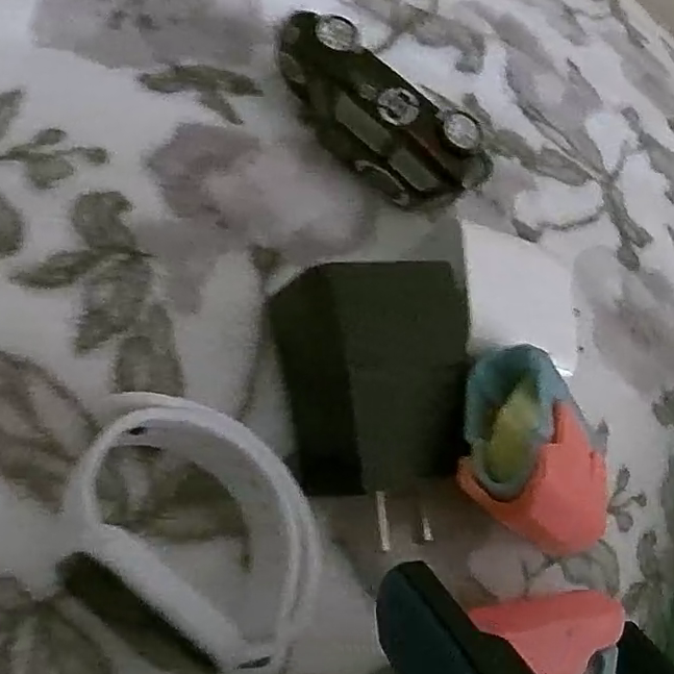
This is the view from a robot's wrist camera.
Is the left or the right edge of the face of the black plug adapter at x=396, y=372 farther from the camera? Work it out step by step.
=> Normal (right, down, forward): x=0.47, y=-0.19, z=-0.86
Result: The right edge
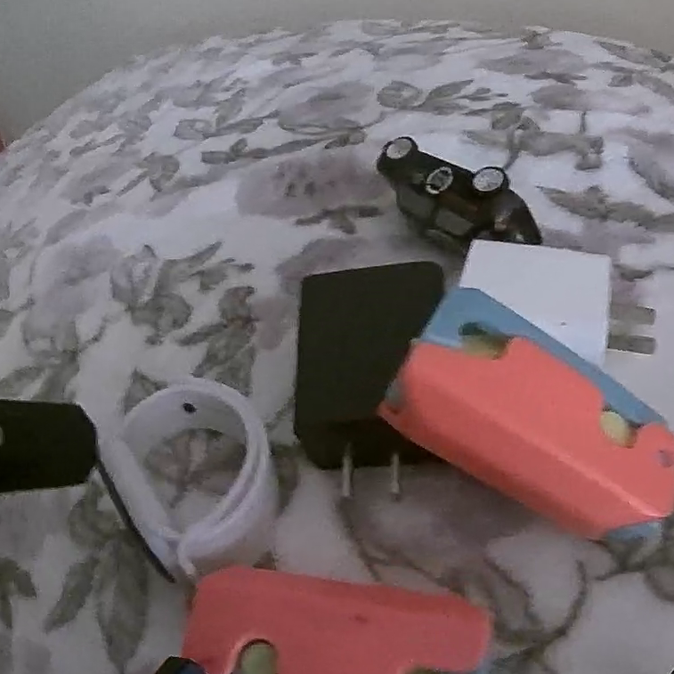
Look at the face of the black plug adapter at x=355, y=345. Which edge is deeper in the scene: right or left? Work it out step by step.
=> Normal (right, down, forward): x=-0.25, y=-0.58, z=-0.78
Result: The left edge
